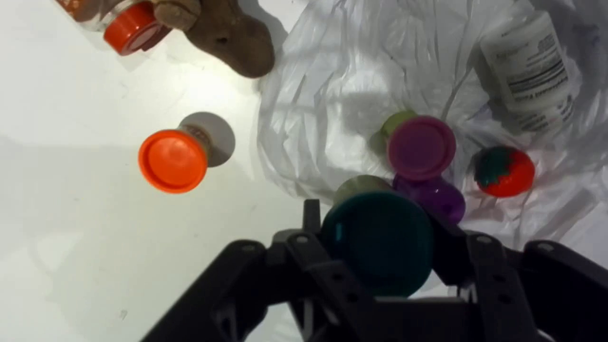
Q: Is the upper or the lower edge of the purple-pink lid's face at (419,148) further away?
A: Lower
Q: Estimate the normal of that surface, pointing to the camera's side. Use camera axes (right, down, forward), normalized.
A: [0.03, 0.36, -0.93]
